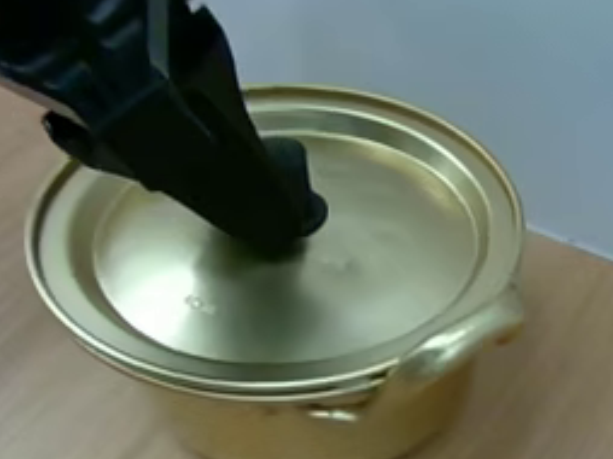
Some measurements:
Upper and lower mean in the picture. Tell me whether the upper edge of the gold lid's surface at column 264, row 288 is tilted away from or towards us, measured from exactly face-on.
away from us
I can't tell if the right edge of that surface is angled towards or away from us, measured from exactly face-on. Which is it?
towards us
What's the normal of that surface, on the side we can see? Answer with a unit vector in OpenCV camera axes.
x=-0.15, y=-0.77, z=-0.63
